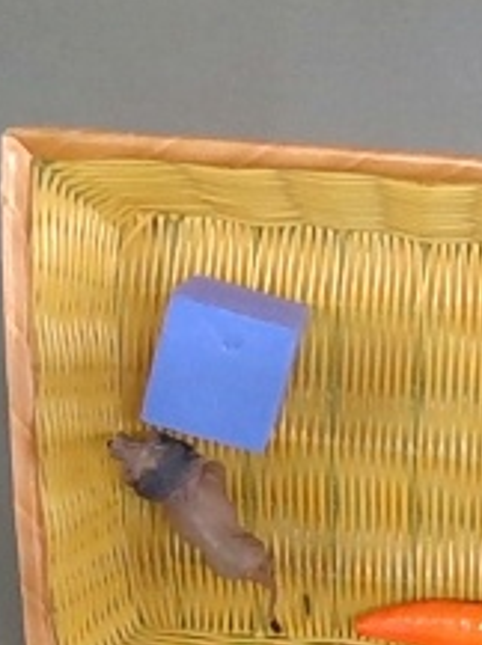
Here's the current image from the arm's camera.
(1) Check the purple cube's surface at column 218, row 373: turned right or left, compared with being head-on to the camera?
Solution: left
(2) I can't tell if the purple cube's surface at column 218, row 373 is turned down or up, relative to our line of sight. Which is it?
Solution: down
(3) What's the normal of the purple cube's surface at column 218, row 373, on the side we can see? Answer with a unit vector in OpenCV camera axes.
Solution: [-0.16, 0.13, -0.98]
